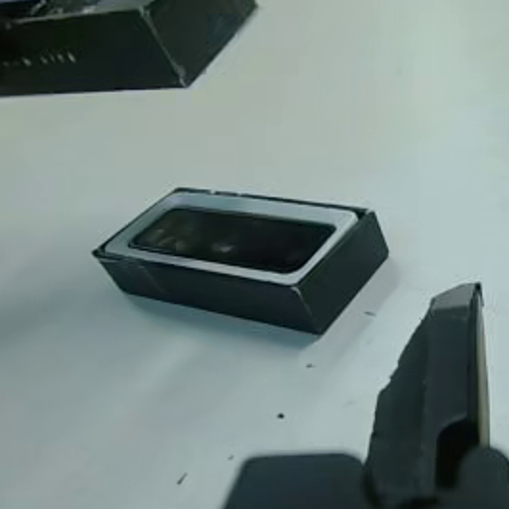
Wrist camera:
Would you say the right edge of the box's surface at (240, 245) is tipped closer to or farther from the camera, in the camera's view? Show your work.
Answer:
Normal (right, down, forward): x=-0.41, y=-0.76, z=-0.50
Result: Closer
